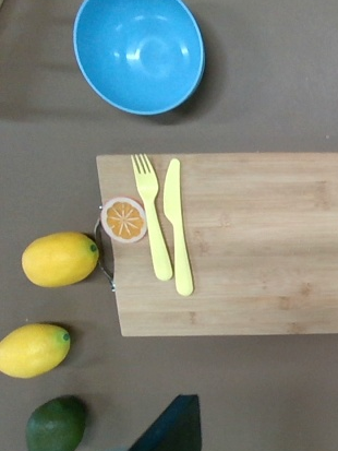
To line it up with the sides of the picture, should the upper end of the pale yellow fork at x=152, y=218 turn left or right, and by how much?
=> Turn it right by 10°
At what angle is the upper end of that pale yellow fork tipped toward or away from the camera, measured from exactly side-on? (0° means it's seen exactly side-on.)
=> Toward the camera by 7°
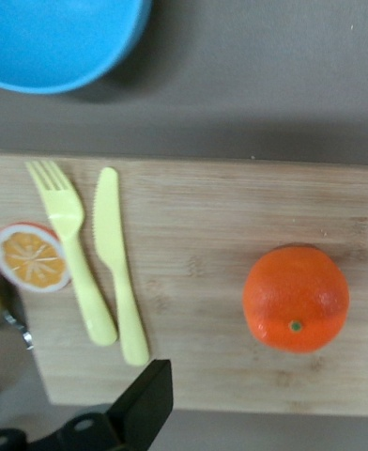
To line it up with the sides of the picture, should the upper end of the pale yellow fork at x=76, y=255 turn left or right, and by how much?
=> Turn it right by 17°
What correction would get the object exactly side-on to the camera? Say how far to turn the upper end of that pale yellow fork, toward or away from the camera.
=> Turn it away from the camera by 22°
